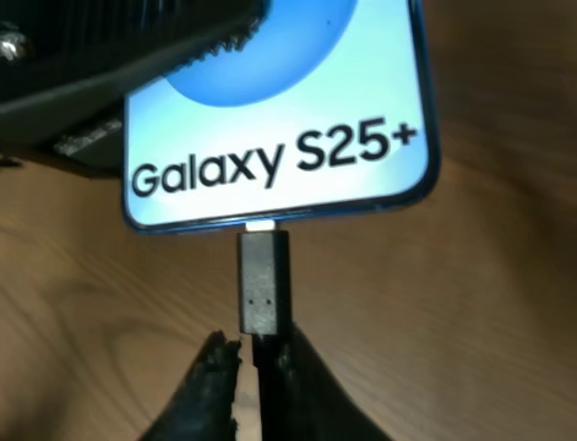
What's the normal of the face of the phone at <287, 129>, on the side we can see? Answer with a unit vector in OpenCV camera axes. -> x=-0.26, y=-0.13, z=-0.96
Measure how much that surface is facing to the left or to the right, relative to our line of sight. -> 17 deg left
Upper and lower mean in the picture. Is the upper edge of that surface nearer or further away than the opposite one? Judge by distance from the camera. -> further away
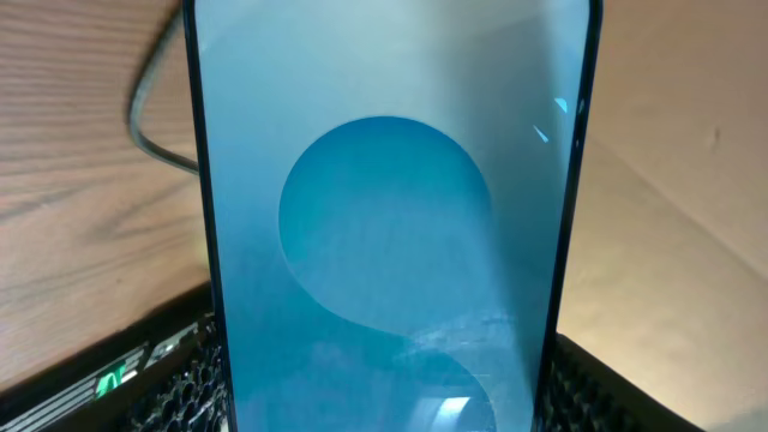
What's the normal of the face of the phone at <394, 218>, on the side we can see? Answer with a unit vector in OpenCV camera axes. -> x=0.00, y=0.23, z=-0.97
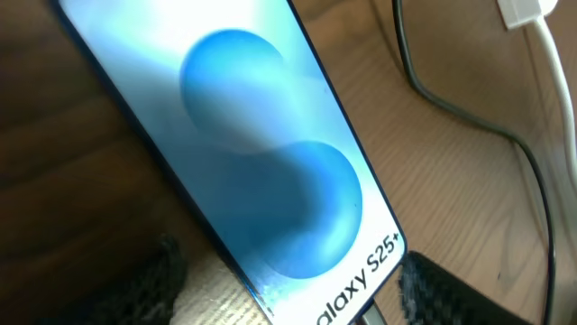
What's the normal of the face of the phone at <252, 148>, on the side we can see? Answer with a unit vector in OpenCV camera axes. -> x=0.48, y=-0.03, z=-0.88
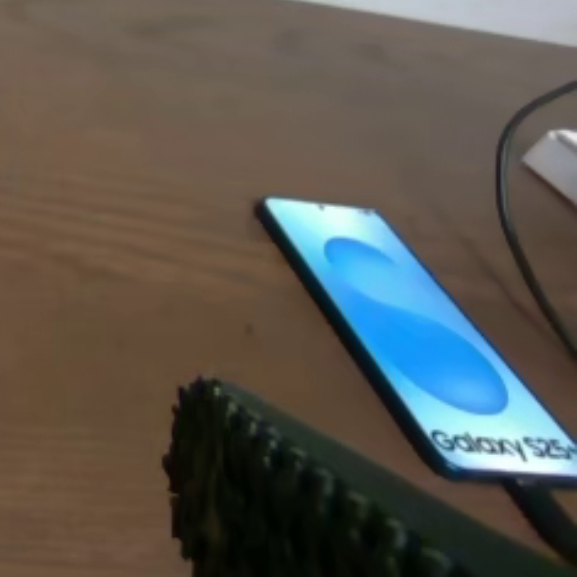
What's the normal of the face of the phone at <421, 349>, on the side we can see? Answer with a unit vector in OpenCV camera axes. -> x=0.51, y=-0.66, z=-0.55
